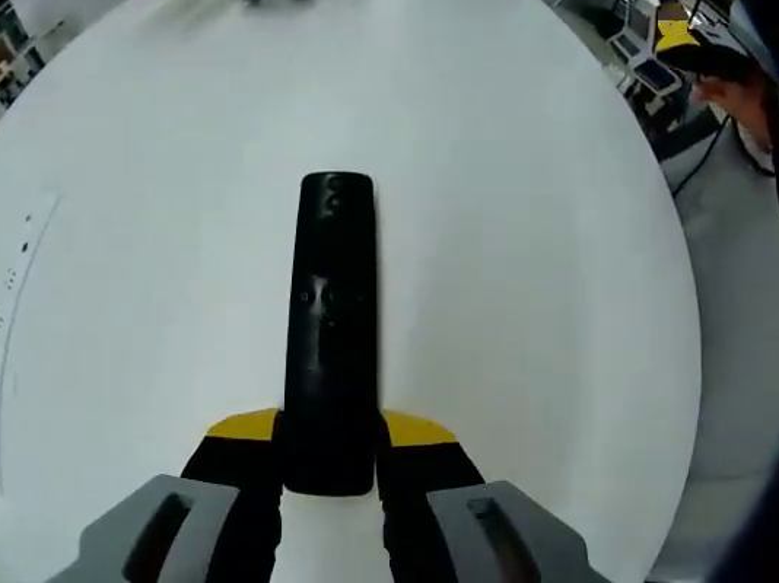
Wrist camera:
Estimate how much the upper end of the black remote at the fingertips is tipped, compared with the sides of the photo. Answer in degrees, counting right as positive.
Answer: 1
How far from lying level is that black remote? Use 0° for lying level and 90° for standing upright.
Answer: 1°
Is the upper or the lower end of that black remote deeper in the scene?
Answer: upper
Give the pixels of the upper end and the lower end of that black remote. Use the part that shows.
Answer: <336, 172> and <330, 495>
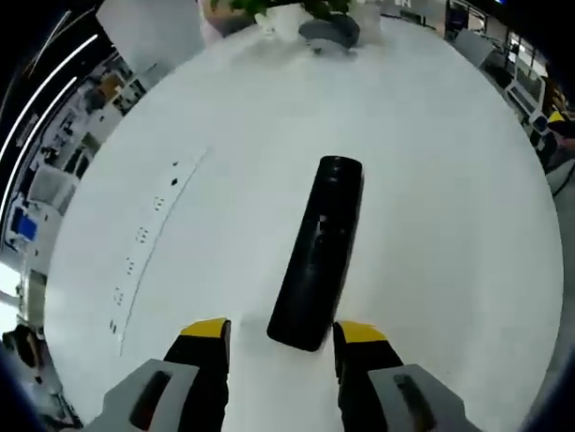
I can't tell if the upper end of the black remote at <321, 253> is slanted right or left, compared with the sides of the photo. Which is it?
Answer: right
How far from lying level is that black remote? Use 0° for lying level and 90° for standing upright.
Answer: 1°
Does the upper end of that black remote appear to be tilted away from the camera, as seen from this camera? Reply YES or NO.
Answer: YES
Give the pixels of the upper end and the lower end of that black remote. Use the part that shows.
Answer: <342, 157> and <292, 346>
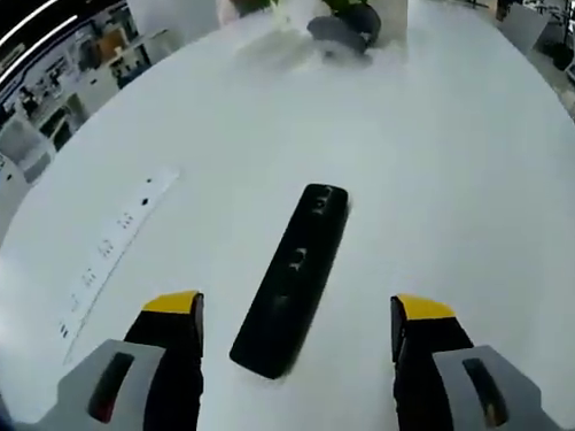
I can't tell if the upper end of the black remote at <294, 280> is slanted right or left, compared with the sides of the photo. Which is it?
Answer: right
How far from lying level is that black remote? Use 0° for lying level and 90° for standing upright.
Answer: 1°
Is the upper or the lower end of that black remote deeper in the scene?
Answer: upper
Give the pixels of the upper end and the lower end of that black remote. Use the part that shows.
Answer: <331, 185> and <253, 372>
